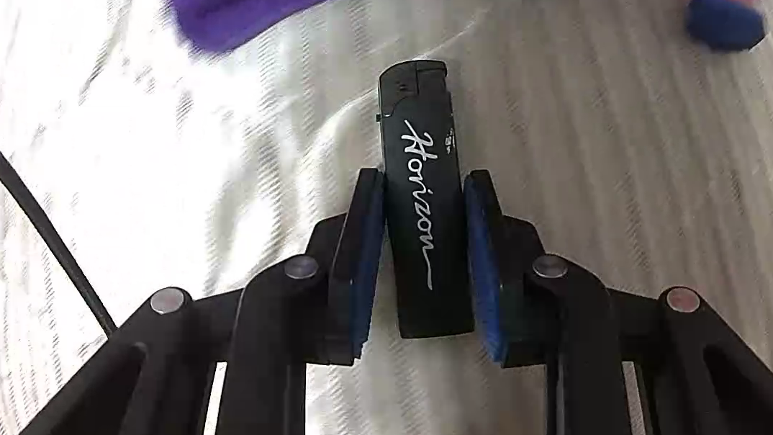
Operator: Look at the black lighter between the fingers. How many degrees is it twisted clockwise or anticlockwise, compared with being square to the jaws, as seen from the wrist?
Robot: 8 degrees anticlockwise.
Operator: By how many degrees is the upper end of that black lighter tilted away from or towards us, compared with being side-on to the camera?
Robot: 8 degrees away.
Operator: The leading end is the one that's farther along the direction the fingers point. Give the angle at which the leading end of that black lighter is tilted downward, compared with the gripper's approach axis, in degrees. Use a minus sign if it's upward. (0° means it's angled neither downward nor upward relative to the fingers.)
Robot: -51
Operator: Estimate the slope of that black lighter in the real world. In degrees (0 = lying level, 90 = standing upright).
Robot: 1 degree.
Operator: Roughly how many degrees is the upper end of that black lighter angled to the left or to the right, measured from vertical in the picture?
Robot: 6 degrees left.
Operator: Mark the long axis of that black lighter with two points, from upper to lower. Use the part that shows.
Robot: [409, 61] and [439, 336]
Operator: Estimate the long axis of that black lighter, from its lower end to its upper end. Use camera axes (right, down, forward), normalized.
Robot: (-0.08, -0.99, 0.09)
